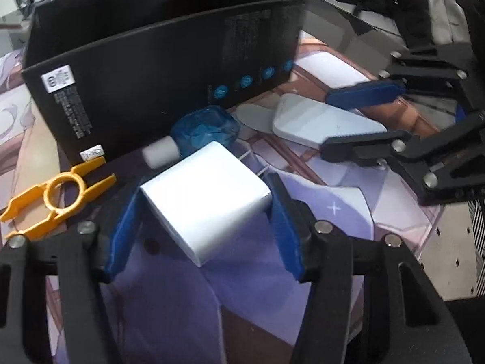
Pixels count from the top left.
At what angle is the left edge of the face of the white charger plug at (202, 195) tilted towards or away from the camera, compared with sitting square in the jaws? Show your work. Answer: Normal (right, down, forward): [0.15, -0.49, -0.86]
Line between the fingertips: [0.99, -0.02, 0.16]
Result: 1° towards.
